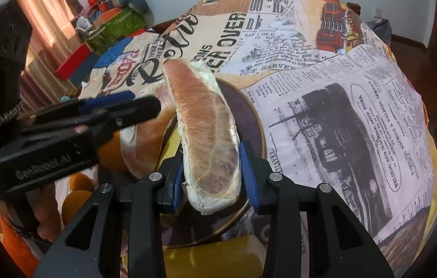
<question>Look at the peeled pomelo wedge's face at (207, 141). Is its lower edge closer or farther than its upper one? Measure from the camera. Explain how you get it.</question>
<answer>Normal (right, down, forward): x=0.30, y=-0.42, z=-0.86
Result: closer</answer>
